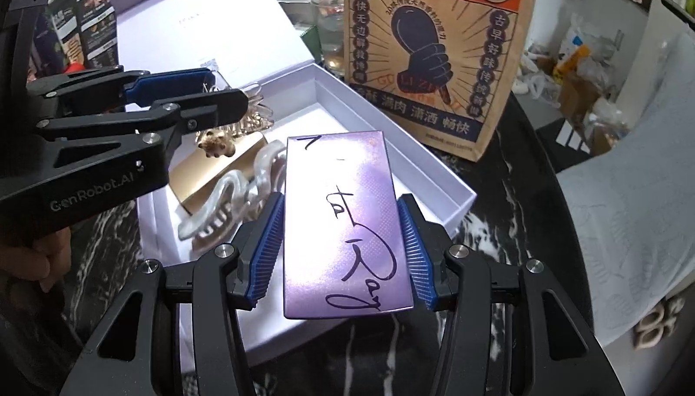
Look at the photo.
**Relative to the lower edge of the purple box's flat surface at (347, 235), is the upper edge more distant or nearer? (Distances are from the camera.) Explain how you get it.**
Normal (right, down, forward): (0.00, -0.42, -0.91)
Result: more distant

